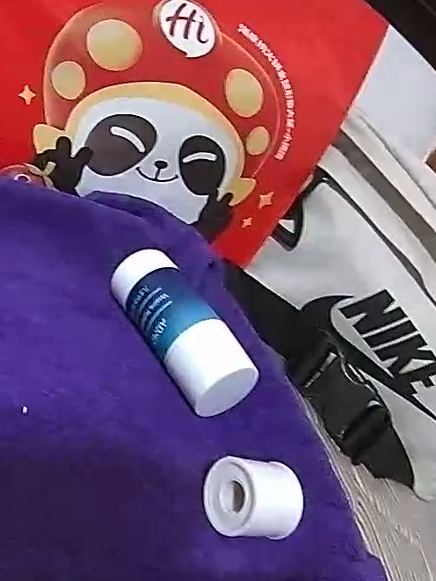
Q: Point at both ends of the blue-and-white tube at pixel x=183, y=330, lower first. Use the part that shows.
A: x=233, y=407 and x=126, y=257
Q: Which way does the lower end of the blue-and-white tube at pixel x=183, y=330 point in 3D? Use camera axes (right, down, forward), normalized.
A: [0.56, 0.69, -0.46]
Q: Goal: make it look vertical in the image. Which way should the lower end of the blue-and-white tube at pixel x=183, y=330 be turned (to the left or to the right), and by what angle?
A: turn it 35° left
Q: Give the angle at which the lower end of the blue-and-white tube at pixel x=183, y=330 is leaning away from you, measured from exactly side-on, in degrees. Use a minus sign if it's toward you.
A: -27
